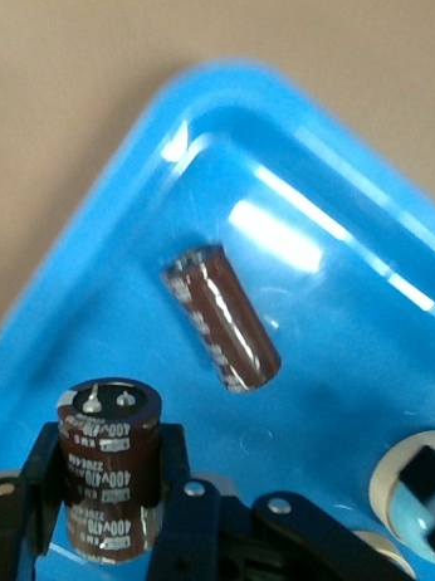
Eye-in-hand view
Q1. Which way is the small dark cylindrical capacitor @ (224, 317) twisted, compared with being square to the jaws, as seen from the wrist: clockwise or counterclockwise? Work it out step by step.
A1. Ends: lower (261, 385); upper (188, 250)
Axis, upper to lower (right, down, forward): x=0.44, y=0.83, z=0.33
Fingers: x=-0.15, y=-0.10, z=0.98
Result: CCW

